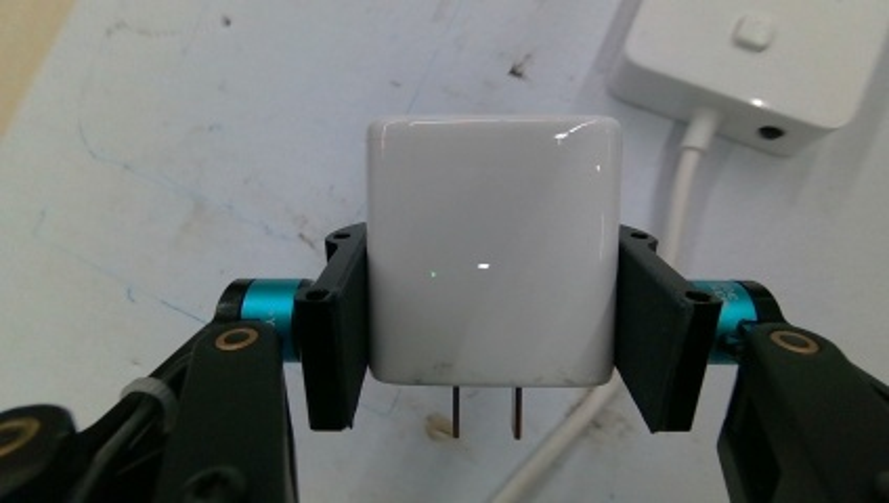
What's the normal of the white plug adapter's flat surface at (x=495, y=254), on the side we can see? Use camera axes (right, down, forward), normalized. (-0.04, 0.08, -1.00)
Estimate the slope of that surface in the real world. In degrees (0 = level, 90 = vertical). 13°
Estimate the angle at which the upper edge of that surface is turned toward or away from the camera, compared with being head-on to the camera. toward by 5°
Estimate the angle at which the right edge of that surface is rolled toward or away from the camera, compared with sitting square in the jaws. toward by 2°
